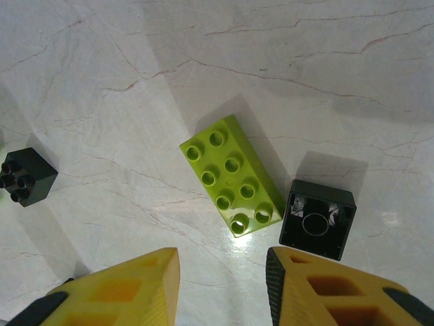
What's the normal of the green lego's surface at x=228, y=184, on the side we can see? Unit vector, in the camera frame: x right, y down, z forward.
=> x=-0.29, y=0.26, z=-0.92
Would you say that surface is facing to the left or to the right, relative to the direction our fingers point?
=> to the left
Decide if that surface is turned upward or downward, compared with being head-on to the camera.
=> downward
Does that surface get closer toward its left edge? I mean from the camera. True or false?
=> false
